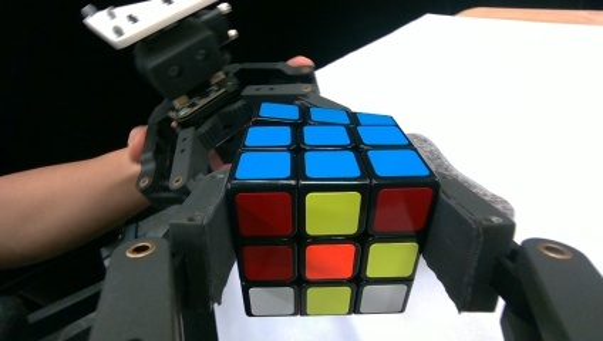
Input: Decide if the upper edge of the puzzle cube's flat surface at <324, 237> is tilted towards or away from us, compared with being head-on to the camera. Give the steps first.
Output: Normal (right, down, forward): (0.05, 0.50, -0.86)
Result: towards
